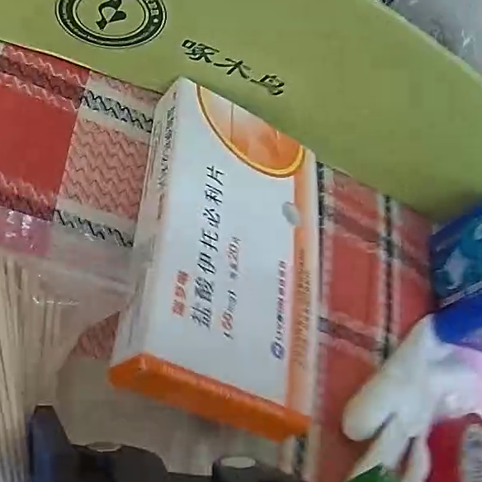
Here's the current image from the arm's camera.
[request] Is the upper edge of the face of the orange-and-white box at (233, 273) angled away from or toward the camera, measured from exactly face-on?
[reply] away
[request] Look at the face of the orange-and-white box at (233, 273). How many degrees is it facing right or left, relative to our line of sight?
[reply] right by 41 degrees
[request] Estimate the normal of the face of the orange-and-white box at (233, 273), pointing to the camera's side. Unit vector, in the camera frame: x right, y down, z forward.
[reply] (0.62, -0.39, -0.68)
